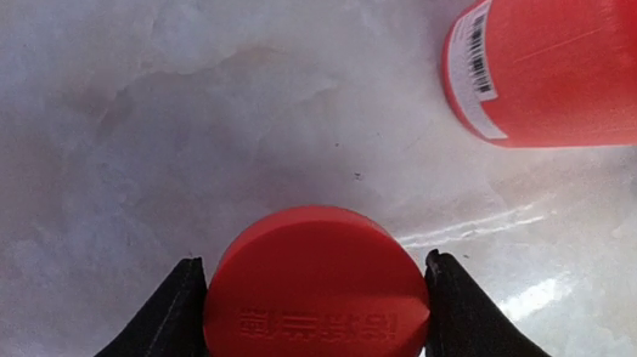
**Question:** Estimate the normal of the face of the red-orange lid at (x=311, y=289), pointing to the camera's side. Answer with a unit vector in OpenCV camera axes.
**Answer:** (0.04, 0.05, -1.00)

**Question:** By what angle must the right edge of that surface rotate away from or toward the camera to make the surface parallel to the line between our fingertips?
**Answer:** turn it 2° toward the camera

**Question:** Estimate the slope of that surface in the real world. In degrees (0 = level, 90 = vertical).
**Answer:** 4°

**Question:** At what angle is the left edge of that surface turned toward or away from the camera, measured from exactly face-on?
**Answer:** 2° toward

